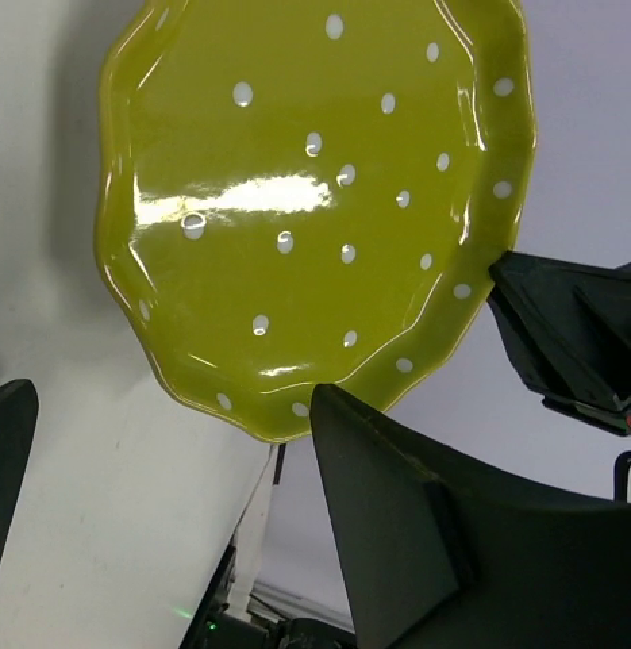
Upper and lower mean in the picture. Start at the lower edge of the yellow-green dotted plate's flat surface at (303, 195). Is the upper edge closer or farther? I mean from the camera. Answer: closer
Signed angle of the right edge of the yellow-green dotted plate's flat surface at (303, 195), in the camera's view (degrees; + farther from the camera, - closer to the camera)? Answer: 41
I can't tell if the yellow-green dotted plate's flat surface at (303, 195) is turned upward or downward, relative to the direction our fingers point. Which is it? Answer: upward
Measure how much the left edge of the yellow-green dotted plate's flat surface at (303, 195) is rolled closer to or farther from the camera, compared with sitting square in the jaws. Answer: closer to the camera by 30°
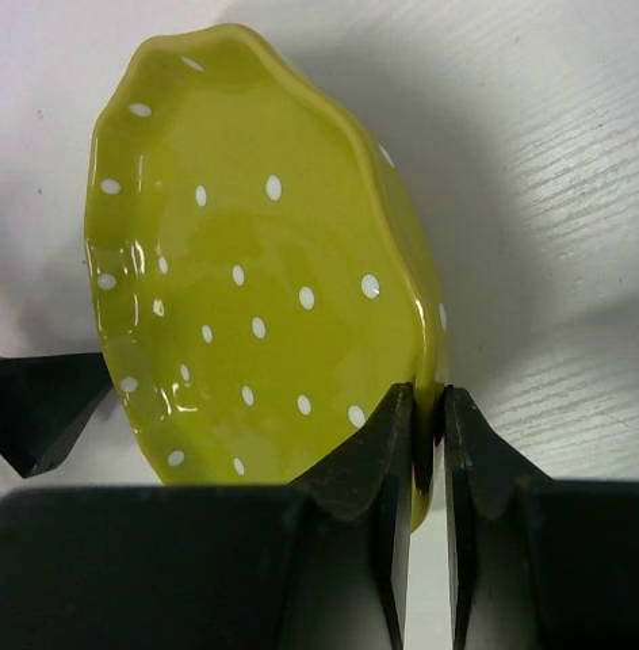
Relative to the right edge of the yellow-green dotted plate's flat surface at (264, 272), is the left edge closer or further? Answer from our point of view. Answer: further
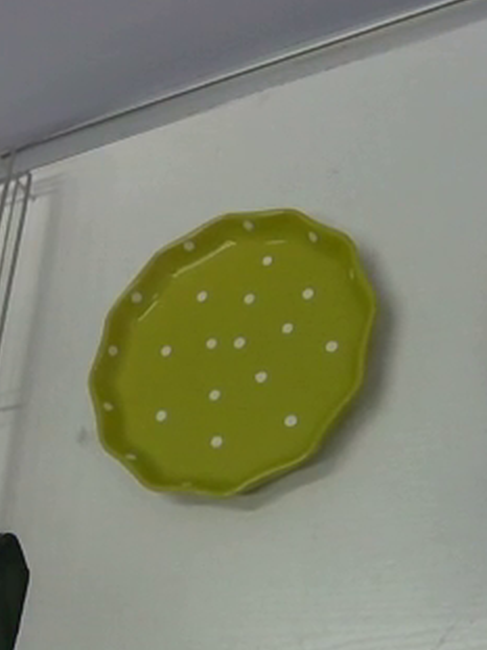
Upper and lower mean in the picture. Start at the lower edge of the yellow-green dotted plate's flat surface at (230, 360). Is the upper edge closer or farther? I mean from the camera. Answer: farther
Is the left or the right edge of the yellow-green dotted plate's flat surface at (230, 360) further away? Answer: the left edge
